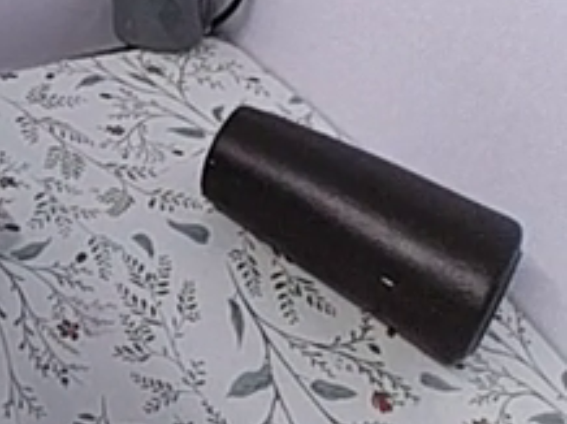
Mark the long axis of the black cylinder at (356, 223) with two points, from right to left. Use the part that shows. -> (495, 311) and (213, 143)
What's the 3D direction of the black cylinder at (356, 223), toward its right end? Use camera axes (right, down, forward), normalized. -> (0.84, 0.46, -0.29)
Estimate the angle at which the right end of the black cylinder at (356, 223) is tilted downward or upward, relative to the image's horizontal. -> 31° downward
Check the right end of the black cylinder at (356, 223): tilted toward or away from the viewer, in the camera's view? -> toward the viewer
